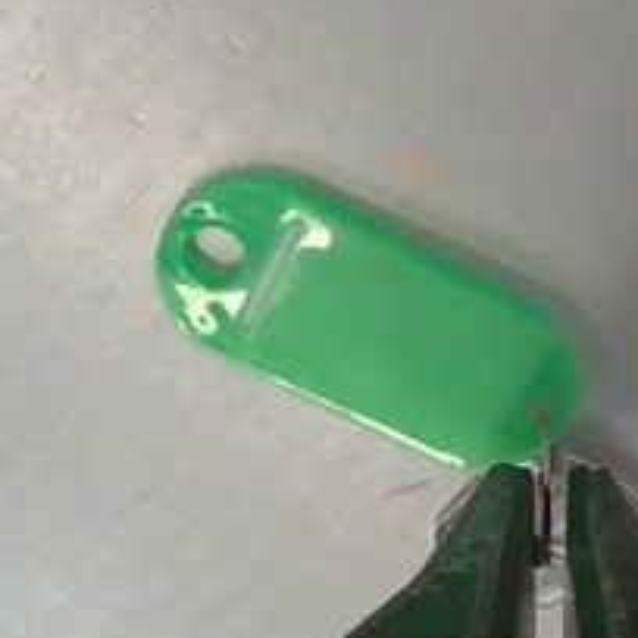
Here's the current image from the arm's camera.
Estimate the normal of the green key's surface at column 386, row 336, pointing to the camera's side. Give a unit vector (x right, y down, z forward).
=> [-0.10, 0.48, -0.87]
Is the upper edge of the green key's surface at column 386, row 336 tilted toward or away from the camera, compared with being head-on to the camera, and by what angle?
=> 29° toward the camera.
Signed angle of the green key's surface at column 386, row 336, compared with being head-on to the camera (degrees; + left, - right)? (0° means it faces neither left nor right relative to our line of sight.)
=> 4
